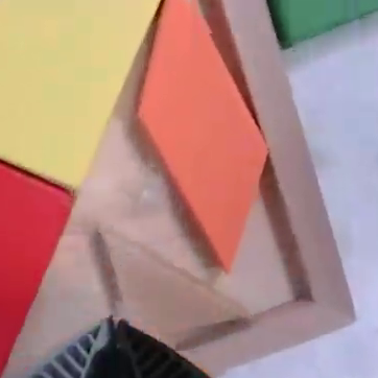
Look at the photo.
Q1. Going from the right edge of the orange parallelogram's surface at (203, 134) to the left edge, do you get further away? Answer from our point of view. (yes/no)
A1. no

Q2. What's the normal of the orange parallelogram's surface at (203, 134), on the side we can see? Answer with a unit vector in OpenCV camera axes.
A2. x=0.19, y=0.13, z=-0.97

